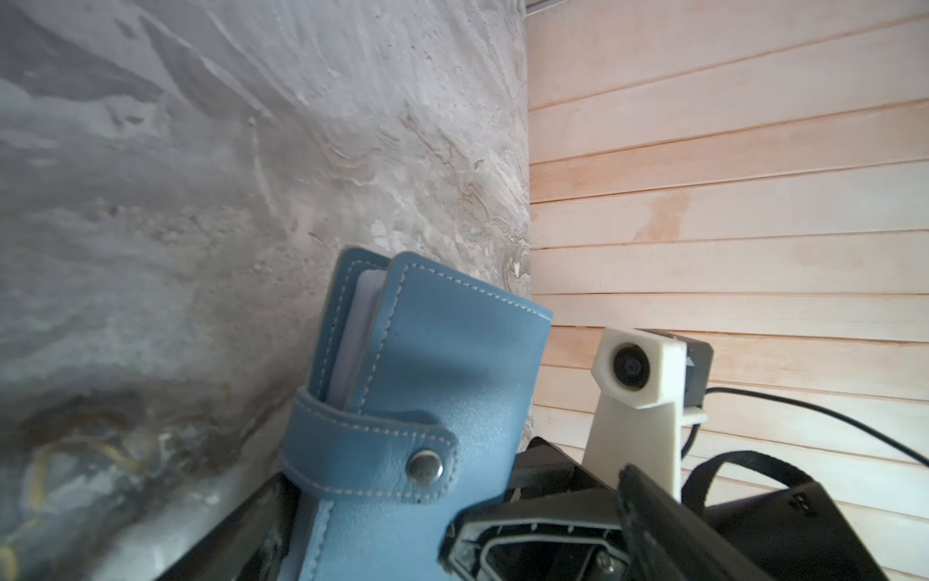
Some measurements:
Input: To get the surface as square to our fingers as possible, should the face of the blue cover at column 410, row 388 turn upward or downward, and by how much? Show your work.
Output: Normal (right, down, forward): [0.56, 0.17, -0.81]
Fingers: [-0.04, -0.43, 0.90]
Result: turn it 14 degrees down
